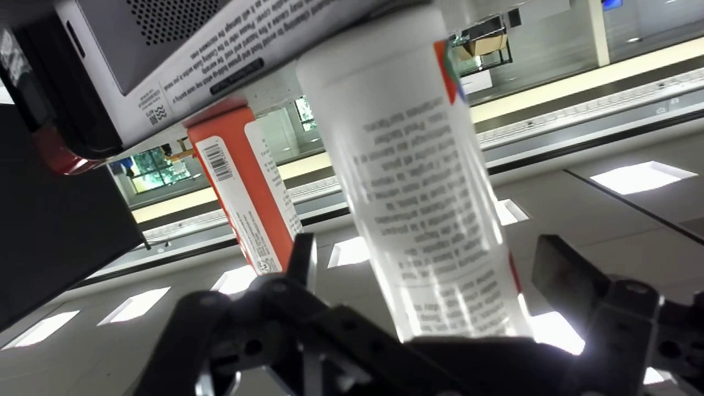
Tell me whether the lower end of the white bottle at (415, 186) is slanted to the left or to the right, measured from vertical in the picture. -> Right.
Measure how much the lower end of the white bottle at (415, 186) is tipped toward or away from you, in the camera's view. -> Away by 14°.
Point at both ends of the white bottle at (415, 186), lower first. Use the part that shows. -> (469, 350) and (363, 24)
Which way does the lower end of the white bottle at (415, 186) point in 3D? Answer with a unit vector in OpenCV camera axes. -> [0.33, 0.93, 0.18]
